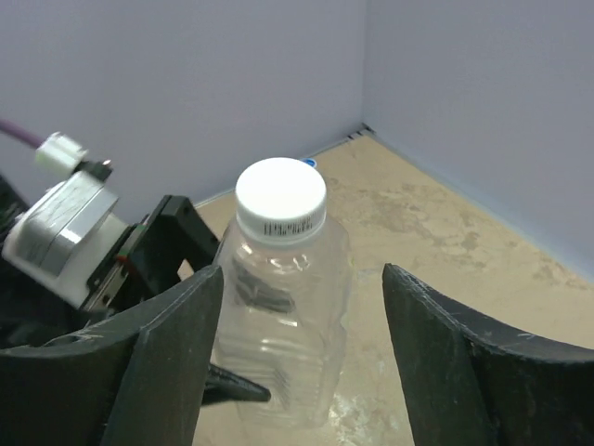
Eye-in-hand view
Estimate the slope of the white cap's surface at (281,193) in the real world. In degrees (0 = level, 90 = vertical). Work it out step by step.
Normal (right, down, forward): [0.07, -0.63, -0.77]
Up: [-0.11, -0.71, -0.70]
Result: 12°
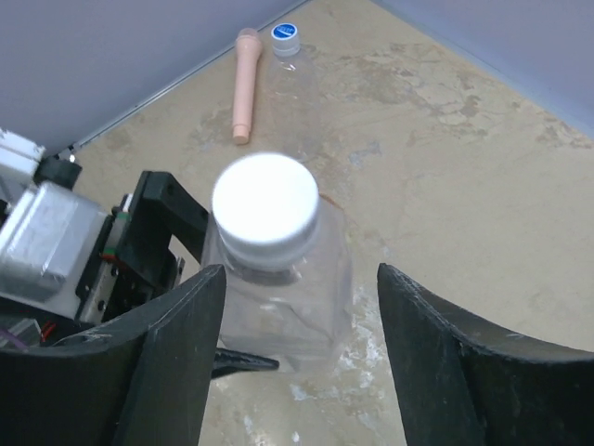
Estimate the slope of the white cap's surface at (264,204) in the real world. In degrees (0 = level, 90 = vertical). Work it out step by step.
Normal (right, down, forward): [0.03, -0.42, -0.91]
Up: [-0.12, -0.43, -0.90]
Result: 8°
